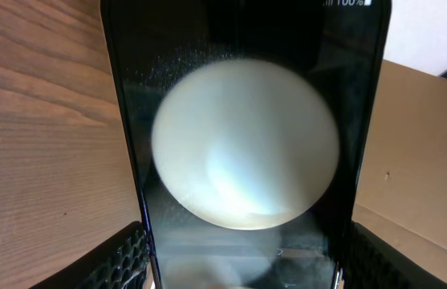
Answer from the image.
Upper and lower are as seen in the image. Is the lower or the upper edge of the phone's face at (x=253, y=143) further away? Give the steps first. Normal (right, down, forward): x=-0.11, y=0.36, z=-0.93
Result: Lower.
